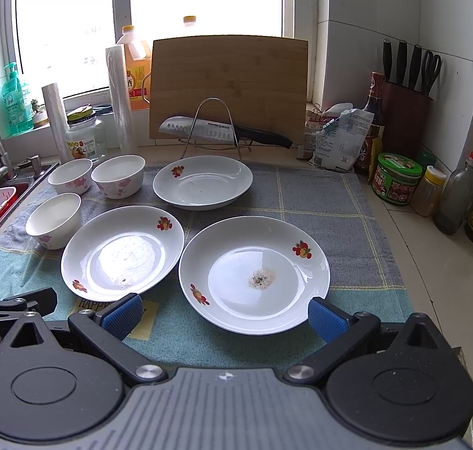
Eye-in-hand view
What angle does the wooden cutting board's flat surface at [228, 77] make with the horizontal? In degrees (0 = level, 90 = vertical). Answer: 71°.
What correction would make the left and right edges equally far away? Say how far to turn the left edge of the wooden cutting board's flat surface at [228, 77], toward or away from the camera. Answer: Turn it 6° toward the camera.
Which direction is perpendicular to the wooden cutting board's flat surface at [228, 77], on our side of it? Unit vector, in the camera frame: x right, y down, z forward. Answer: (-0.07, 0.36, -0.93)
